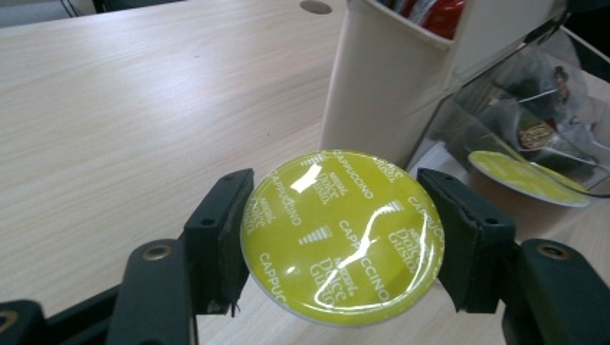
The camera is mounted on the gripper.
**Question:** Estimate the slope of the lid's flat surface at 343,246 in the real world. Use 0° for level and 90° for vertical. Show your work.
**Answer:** Normal (right, down, forward): (-0.07, -0.57, -0.82)
Up: (0.15, -0.64, -0.75)
Result: 14 degrees

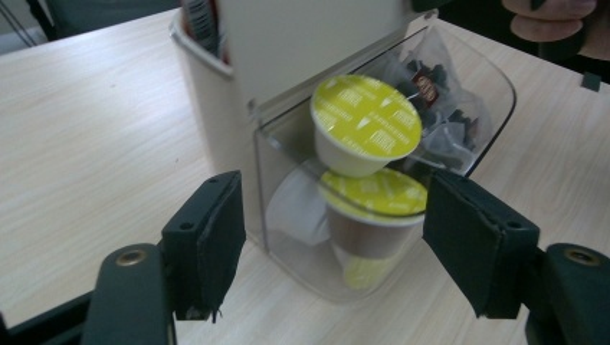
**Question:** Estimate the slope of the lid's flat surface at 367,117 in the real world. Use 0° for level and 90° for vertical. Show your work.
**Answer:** Normal (right, down, forward): (0.09, -0.60, -0.79)
Up: (0.07, -0.65, -0.76)
Result: 3 degrees

